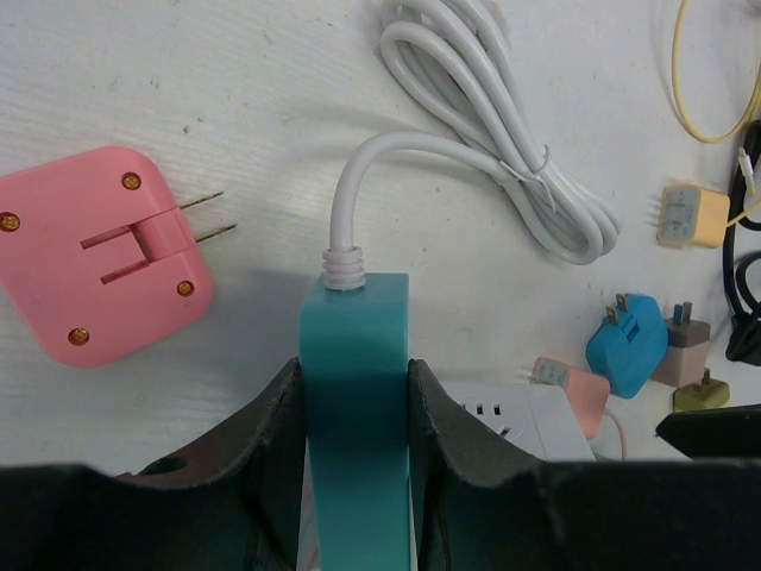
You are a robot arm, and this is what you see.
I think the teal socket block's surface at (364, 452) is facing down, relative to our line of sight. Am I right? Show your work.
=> Normal (right, down, forward): (-0.04, 0.32, -0.95)
Result: yes
